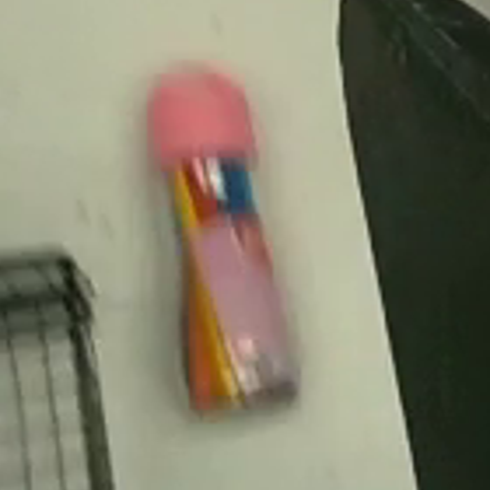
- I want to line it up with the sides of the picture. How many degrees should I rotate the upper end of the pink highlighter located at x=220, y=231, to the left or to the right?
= turn it 9 degrees right
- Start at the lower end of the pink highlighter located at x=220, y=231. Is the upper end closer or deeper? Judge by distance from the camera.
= deeper
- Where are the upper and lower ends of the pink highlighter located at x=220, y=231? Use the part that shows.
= x=194, y=65 and x=247, y=409
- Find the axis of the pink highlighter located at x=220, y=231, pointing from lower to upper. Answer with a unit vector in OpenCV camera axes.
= (-0.15, -0.96, 0.23)
